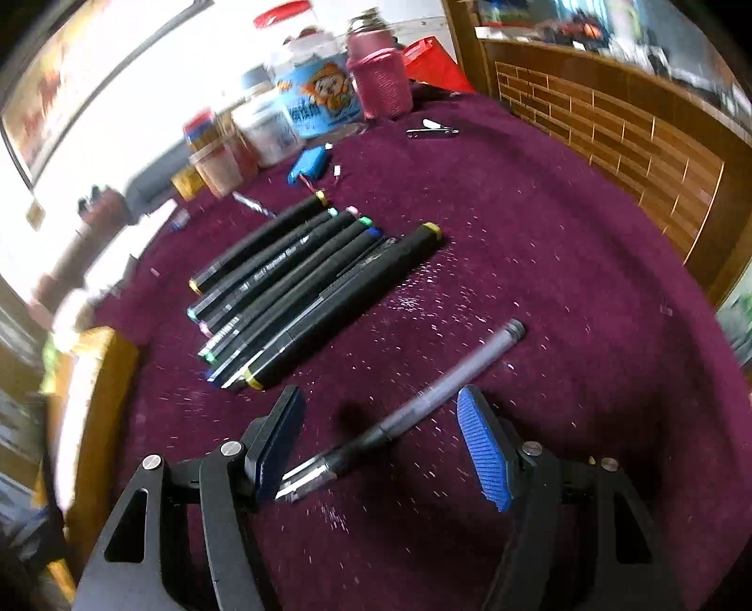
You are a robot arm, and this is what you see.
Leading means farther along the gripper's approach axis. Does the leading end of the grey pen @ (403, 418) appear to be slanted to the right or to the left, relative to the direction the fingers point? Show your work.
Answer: Ends: right (523, 323); left (272, 496)
Axis, left to right (right, down, forward): x=0.82, y=-0.55, z=0.13
Fingers: x=0.01, y=-0.21, z=0.98
Result: to the right
